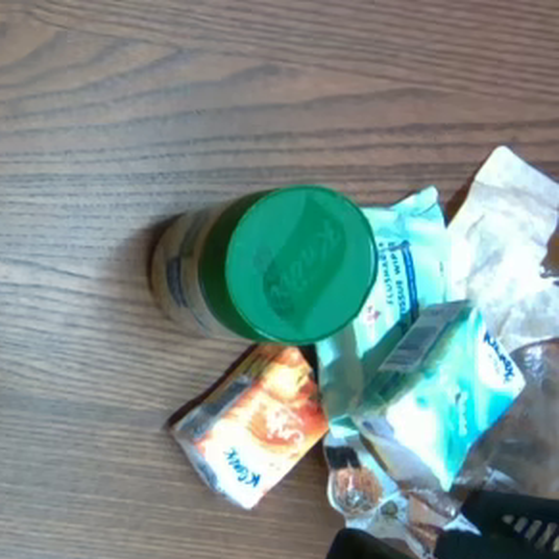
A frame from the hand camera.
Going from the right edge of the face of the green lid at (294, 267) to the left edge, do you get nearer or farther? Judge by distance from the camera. nearer
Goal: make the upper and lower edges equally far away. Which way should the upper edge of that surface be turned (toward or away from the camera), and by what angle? turn it toward the camera by 2°
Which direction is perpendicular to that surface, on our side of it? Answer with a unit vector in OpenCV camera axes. x=0.49, y=-0.01, z=-0.87
